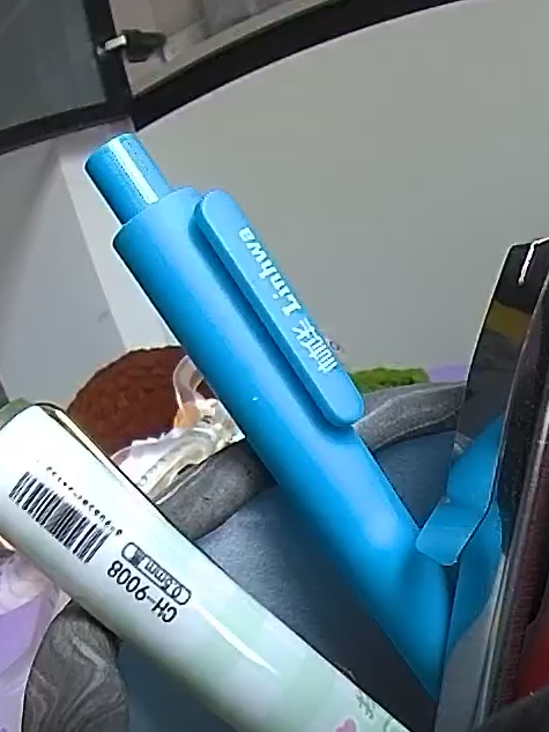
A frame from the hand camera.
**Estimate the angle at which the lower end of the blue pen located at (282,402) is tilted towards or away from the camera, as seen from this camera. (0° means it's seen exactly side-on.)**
away by 4°

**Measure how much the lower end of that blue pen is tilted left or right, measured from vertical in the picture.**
right by 33°

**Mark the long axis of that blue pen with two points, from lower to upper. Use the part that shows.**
(461,676) and (113,138)

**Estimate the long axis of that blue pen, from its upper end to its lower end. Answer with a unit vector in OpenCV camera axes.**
(0.54, 0.84, 0.00)

